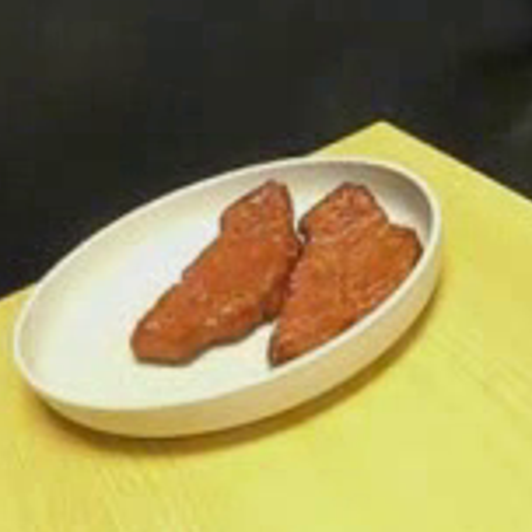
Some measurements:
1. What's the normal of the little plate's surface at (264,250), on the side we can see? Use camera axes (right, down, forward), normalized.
[-0.41, -0.78, -0.47]
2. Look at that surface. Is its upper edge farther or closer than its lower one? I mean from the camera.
farther
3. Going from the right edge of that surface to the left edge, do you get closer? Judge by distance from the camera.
no
